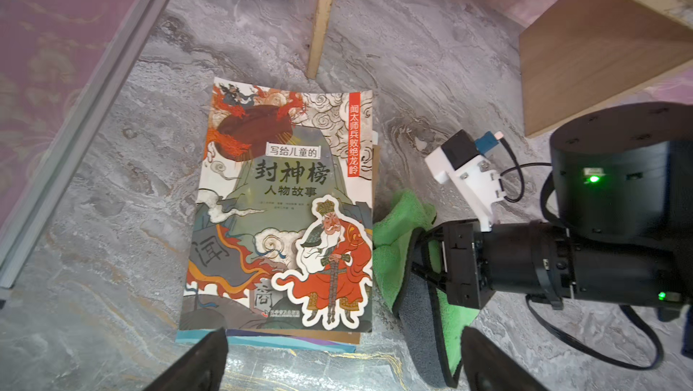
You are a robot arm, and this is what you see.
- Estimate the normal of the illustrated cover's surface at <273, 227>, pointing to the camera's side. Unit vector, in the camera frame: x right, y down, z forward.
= (0.11, -0.24, -0.96)
